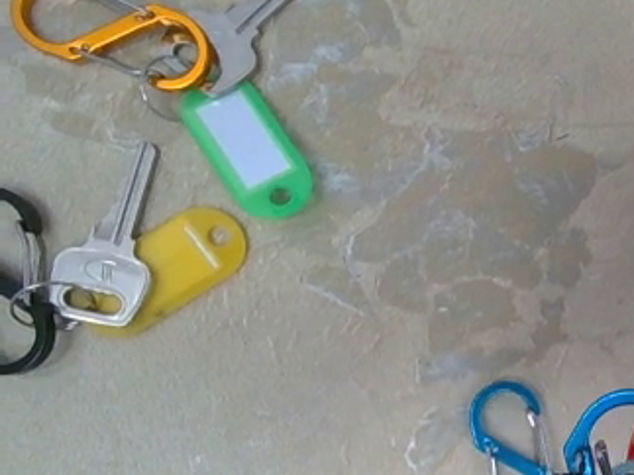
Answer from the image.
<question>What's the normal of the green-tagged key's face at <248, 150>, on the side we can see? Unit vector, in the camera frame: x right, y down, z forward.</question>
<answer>[-0.19, -0.34, -0.92]</answer>
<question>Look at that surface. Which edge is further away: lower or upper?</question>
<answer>The upper edge.</answer>
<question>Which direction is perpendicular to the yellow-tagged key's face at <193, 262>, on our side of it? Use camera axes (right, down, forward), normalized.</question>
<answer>[-0.09, -0.18, -0.98]</answer>
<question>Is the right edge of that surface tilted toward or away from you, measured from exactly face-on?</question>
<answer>Toward me.</answer>
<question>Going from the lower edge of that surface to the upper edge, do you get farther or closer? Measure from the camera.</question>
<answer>Farther.</answer>
